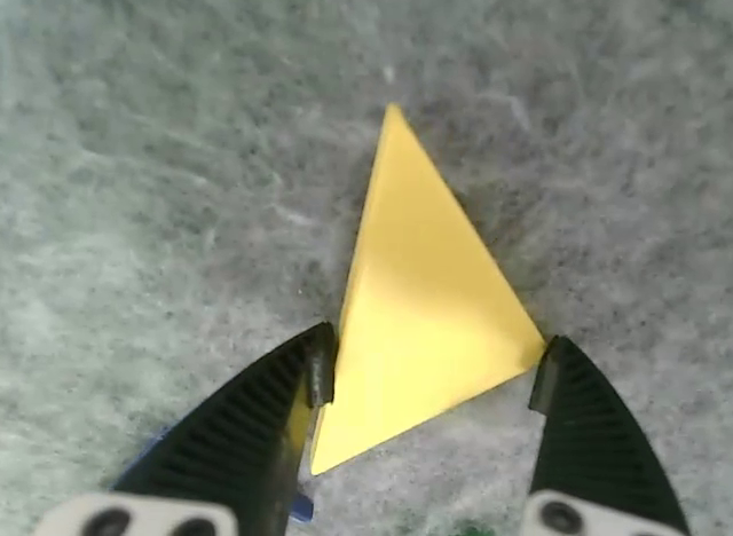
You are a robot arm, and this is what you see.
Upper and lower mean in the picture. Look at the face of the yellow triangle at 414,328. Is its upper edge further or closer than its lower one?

closer

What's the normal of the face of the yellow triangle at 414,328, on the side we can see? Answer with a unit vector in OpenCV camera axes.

x=0.01, y=0.42, z=-0.91

